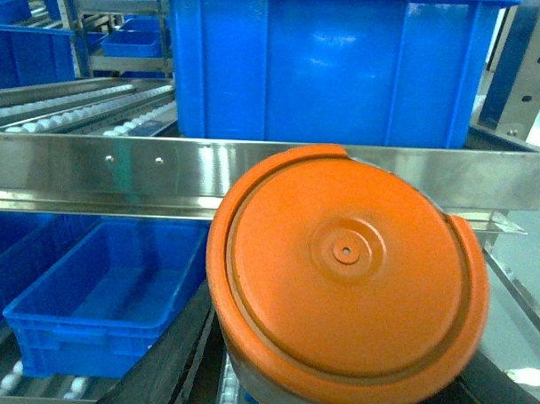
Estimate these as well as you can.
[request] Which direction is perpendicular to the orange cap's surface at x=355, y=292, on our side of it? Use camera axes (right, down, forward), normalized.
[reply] [0.02, -0.20, -0.98]
